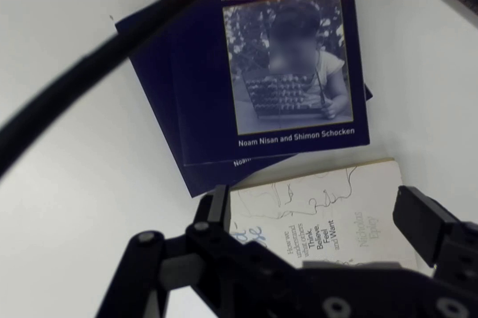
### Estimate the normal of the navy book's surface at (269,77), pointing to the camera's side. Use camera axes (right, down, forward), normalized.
(-0.18, 0.06, -0.98)

